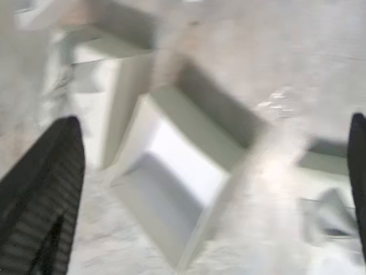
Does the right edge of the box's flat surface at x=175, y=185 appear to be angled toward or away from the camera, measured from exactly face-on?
toward the camera
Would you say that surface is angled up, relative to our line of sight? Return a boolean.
false
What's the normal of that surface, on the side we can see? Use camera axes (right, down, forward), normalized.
[-0.54, 0.28, -0.79]
